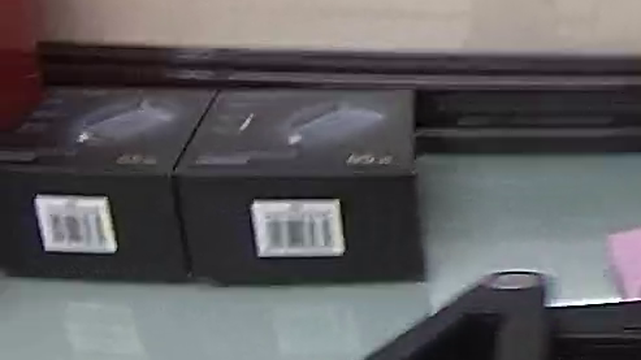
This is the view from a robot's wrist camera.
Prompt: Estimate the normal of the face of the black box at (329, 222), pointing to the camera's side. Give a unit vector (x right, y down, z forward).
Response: [-0.09, 0.36, -0.93]

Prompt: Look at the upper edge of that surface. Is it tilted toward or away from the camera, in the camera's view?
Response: toward the camera

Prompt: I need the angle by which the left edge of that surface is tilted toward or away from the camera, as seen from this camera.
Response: 5° away from the camera

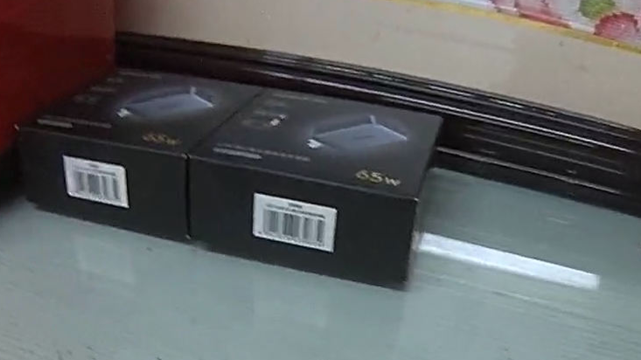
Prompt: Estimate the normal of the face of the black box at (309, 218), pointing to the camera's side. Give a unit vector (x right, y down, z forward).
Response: [-0.27, 0.39, -0.88]

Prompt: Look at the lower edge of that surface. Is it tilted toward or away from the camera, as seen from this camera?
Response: away from the camera

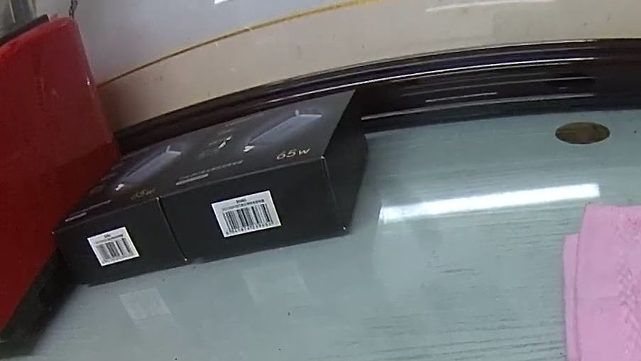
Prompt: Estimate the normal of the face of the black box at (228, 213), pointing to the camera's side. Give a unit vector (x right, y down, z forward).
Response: [-0.22, 0.44, -0.87]

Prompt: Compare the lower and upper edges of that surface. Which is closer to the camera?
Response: the upper edge

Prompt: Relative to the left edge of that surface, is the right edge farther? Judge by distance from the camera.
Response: nope

